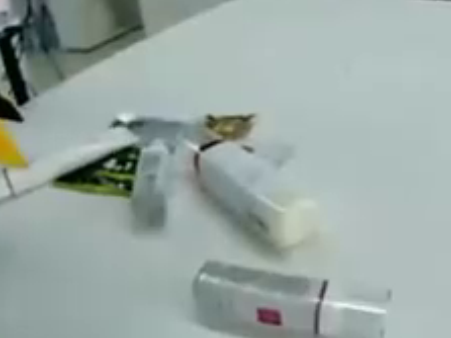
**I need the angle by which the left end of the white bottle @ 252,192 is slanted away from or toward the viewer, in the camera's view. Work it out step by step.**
Ends: left 197,145; right 307,240
Axis, right to left (right, down, forward): (-0.52, -0.45, 0.72)
Result: 43° away

